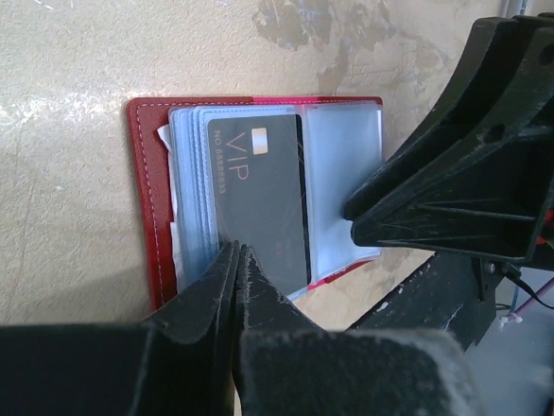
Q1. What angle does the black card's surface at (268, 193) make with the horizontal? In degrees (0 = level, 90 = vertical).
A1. 1 degree

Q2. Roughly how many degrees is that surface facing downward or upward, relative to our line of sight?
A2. 4 degrees down

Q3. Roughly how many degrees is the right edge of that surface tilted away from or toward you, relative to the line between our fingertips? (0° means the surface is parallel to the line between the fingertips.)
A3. 41 degrees away

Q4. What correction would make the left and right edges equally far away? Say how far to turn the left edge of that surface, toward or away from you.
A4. turn it 43 degrees away from me

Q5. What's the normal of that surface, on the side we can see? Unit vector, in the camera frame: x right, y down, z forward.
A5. x=0.70, y=0.08, z=-0.71

